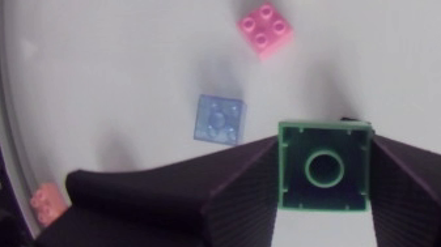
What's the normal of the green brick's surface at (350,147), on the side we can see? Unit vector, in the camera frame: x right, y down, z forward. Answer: [-0.39, 0.12, -0.91]
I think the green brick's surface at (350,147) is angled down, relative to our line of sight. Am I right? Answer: Yes.
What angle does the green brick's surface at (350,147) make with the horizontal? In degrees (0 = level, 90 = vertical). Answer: 15 deg.
